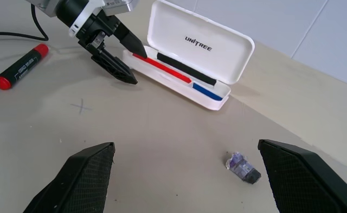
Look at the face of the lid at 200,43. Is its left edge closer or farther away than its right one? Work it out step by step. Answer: Normal (right, down, forward): x=-0.39, y=0.53, z=-0.75
Result: Farther away.
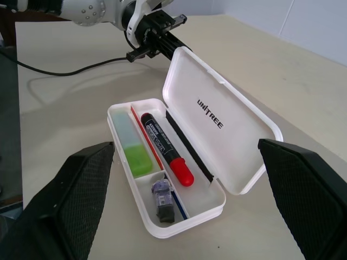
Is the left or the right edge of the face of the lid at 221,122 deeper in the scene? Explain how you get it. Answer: Normal (right, down, forward): x=-0.87, y=0.06, z=-0.48
Result: Left.
